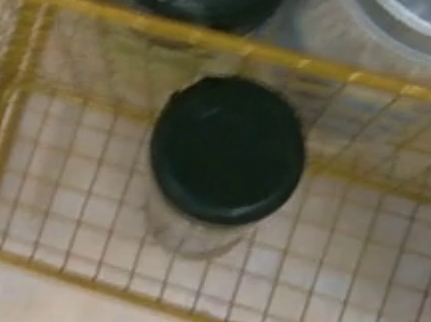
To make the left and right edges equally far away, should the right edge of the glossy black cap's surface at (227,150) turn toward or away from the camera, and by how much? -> Turn it toward the camera by 1°.
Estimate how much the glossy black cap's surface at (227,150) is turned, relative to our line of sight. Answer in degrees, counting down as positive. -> -6
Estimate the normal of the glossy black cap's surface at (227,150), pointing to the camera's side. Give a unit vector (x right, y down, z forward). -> [0.00, -0.10, -0.99]
